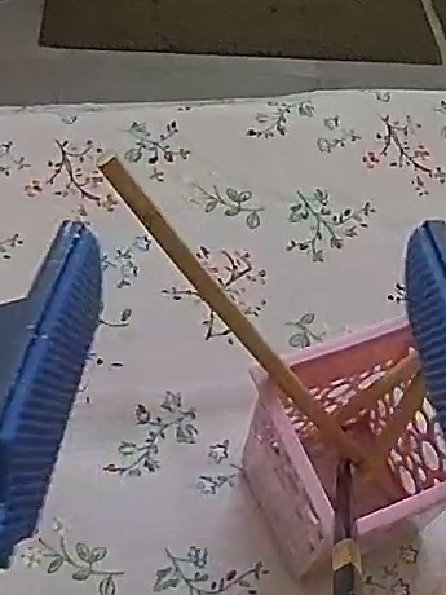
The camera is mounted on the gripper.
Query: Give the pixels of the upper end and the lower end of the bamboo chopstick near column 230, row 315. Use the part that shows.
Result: column 106, row 159 and column 361, row 464
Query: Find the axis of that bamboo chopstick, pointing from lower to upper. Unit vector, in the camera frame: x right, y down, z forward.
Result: (-0.53, -0.66, -0.52)
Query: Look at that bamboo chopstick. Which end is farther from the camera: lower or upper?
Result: lower
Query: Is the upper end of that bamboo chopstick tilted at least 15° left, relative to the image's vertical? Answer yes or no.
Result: yes
